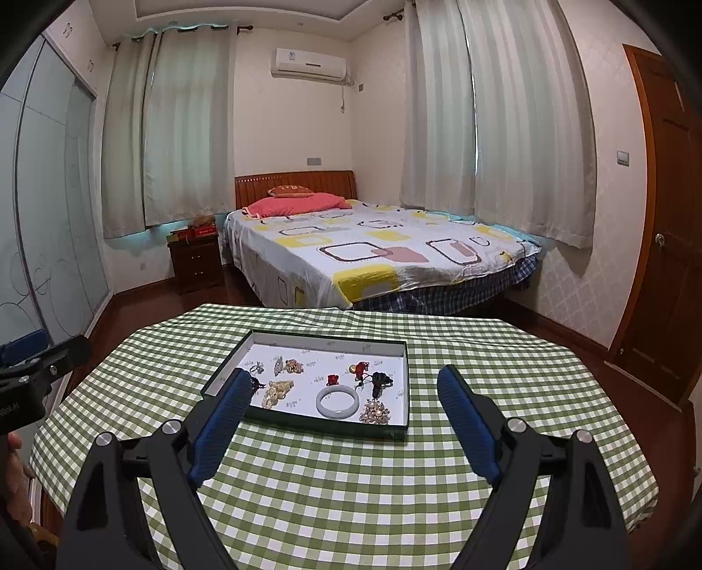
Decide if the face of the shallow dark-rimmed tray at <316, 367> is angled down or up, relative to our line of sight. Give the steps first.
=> Normal (right, down, forward): (-0.01, -0.92, -0.38)
Result: Up
